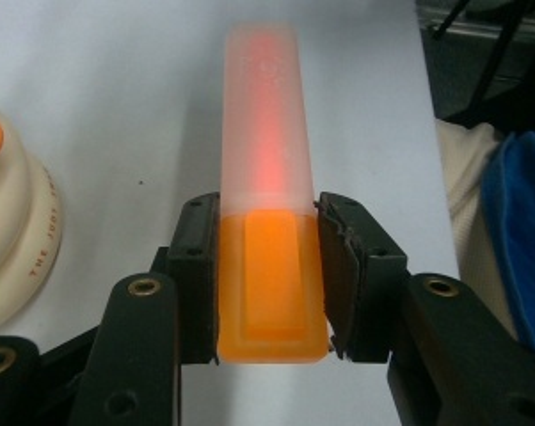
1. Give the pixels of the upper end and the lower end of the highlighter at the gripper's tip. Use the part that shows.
(265,24) and (269,362)
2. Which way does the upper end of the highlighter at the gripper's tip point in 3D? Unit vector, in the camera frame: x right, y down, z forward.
(-0.01, -0.88, 0.47)
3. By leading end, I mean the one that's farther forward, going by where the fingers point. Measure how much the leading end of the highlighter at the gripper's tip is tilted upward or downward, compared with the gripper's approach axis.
upward by 44 deg
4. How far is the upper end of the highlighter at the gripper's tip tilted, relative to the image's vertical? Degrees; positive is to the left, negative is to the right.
1
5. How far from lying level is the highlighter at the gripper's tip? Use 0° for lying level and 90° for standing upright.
3 deg
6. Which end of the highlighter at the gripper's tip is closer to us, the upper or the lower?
the lower end
